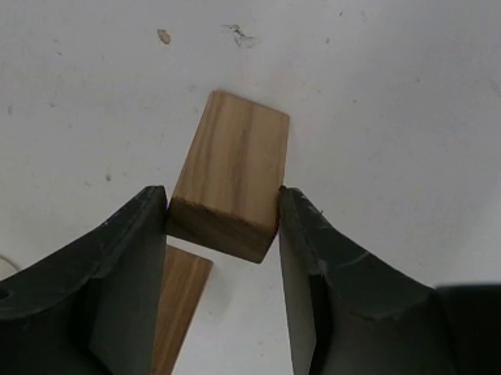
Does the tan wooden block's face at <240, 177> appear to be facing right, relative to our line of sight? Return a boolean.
True
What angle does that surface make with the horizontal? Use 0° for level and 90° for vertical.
85 deg.
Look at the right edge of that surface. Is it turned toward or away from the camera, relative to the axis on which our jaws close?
Away.
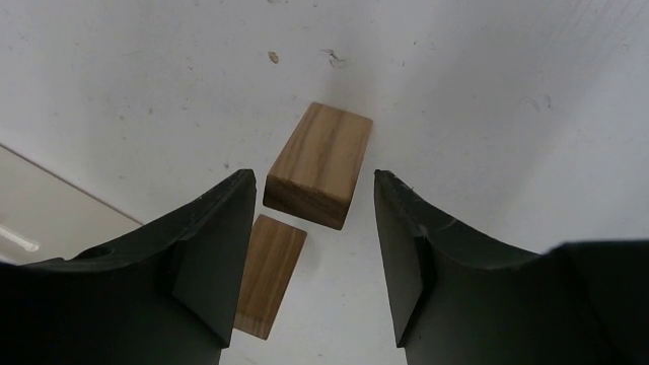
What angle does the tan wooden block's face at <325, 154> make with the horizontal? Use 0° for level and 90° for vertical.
90 deg.
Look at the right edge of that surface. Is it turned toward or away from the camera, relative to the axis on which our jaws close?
Away.
